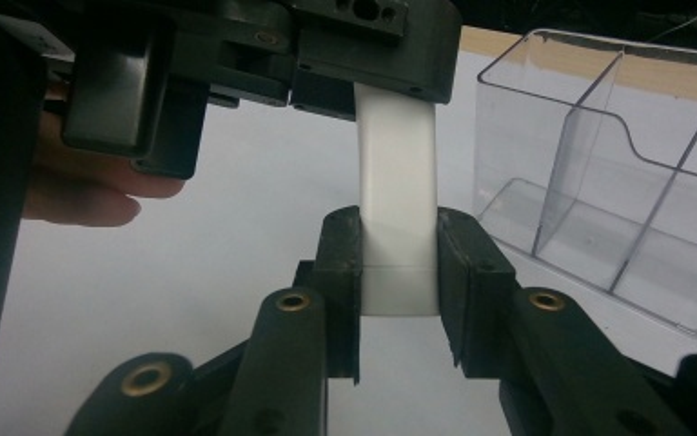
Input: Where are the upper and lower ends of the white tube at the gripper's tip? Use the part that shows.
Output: (400, 81) and (396, 315)
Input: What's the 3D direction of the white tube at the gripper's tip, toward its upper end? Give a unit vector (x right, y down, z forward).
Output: [0.02, -1.00, 0.01]
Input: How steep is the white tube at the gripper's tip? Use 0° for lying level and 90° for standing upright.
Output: 41 deg
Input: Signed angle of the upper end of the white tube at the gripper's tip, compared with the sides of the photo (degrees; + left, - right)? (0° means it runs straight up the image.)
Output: -1
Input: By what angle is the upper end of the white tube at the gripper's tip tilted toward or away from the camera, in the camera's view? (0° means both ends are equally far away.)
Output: 4 deg away
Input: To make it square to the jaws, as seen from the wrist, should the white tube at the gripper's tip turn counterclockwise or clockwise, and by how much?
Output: Turn it 1 deg counterclockwise
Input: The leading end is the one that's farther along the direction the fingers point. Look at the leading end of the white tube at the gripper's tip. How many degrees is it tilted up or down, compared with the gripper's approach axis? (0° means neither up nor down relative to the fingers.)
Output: 71 deg up
